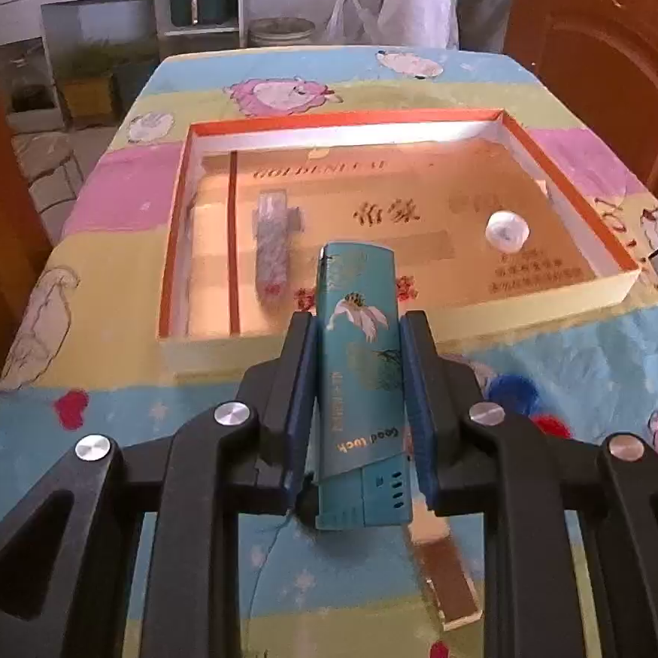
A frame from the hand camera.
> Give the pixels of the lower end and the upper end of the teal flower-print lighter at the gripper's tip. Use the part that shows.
column 366, row 530 and column 358, row 241
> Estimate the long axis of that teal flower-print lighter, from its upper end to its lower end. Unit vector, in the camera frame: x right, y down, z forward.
[-0.01, 0.95, -0.31]
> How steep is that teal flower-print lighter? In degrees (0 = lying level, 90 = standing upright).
18°
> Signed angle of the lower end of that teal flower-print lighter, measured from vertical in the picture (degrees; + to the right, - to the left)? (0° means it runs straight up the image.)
1
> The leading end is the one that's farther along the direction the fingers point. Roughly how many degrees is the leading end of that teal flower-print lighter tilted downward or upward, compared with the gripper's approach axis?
up by 41°
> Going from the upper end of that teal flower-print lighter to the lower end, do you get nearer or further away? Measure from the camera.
nearer
